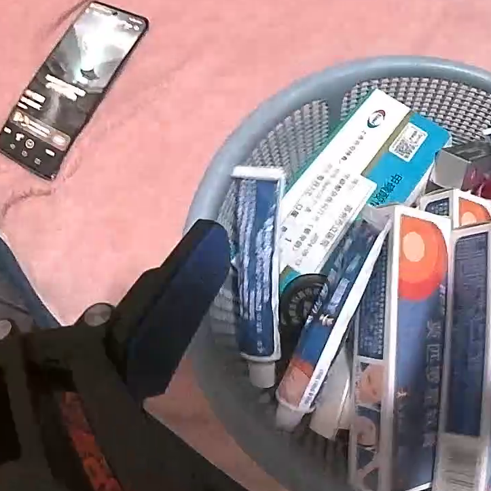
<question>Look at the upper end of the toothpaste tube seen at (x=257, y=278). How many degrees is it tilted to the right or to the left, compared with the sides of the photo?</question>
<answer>to the left by 2°</answer>
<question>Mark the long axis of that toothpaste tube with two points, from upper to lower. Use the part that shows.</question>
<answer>(x=256, y=167) and (x=265, y=388)</answer>
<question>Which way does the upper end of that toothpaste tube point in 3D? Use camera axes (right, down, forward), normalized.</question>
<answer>x=0.01, y=-0.99, z=0.12</answer>
